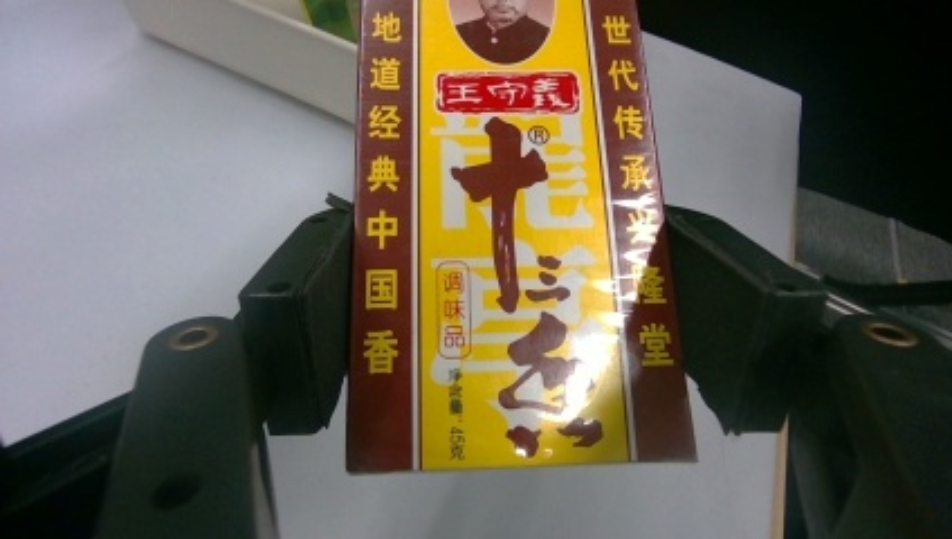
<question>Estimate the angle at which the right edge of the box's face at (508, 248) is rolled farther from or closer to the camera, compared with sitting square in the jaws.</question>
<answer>Farther by 3 deg.</answer>
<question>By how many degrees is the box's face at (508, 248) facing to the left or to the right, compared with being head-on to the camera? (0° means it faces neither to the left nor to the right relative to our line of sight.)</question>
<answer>Right by 7 deg.</answer>
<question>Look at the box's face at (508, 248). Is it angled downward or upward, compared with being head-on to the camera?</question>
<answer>Up.</answer>
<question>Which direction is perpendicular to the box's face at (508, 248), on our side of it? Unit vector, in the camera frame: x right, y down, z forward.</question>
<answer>(0.05, -0.25, -0.97)</answer>
